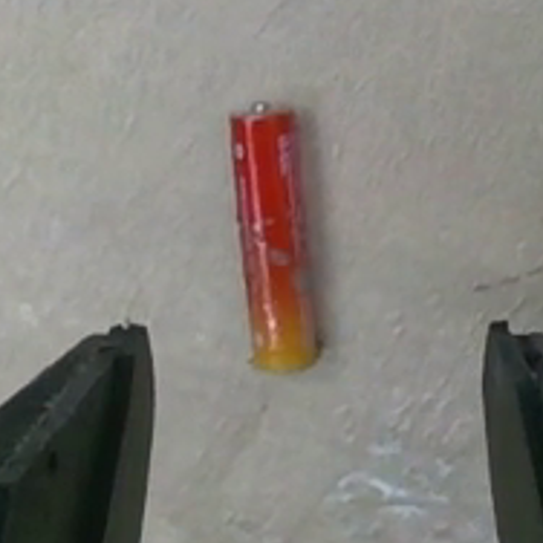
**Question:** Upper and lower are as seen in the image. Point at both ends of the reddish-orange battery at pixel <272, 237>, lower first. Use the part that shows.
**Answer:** <286, 372> and <258, 105>

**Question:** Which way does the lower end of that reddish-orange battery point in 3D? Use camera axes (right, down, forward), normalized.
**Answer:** [0.11, 0.97, 0.22]

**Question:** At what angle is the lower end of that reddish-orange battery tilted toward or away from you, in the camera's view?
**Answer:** 11° away from me.

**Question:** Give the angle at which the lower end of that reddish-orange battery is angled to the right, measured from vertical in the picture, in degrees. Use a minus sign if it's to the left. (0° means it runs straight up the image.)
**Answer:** 6

